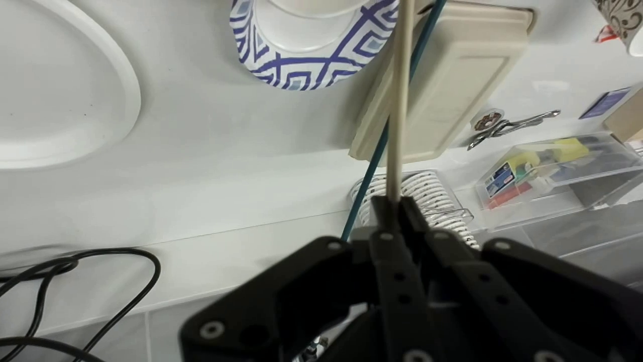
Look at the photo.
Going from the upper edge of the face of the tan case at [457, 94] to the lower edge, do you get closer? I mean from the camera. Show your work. Normal (right, down, forward): x=0.33, y=0.82, z=-0.47
Result: no
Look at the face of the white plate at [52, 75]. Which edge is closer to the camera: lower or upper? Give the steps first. Normal (right, down, forward): x=0.29, y=0.83, z=-0.48
Result: upper
